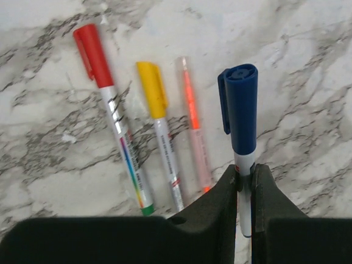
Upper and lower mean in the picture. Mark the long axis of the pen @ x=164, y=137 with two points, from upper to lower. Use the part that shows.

x=147, y=60 and x=180, y=210

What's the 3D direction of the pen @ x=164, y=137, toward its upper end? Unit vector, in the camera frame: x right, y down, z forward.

[-0.19, -0.97, -0.12]

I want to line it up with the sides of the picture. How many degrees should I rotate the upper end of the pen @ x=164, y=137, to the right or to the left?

turn it to the right by 12°

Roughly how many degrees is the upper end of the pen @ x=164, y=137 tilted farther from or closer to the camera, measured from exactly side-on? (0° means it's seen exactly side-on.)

closer to the camera by 8°

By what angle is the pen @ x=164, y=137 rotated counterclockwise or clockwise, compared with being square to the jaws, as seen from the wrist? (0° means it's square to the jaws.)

counterclockwise by 11°

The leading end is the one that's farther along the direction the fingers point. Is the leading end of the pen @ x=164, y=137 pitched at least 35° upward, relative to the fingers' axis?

yes

